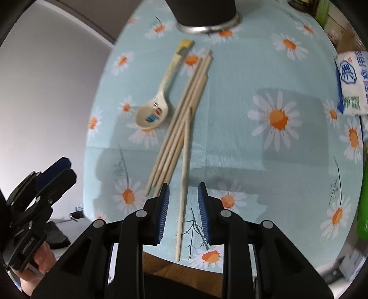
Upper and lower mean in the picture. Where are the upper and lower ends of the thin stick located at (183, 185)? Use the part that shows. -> (189, 107) and (177, 261)
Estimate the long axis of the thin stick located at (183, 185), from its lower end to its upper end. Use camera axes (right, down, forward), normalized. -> (0.07, -0.99, 0.07)
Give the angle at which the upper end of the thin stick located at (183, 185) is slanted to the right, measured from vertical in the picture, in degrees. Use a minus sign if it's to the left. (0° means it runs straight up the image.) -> 4
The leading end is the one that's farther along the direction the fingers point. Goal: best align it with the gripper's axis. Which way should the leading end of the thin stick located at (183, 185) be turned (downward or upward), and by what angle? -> Turn it down by 72 degrees.
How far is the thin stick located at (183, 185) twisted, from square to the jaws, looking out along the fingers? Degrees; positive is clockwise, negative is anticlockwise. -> 4
